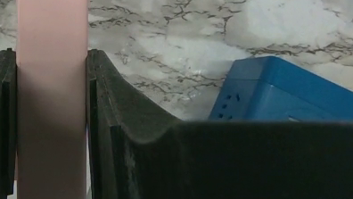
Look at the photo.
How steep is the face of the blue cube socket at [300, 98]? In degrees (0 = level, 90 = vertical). 2°.
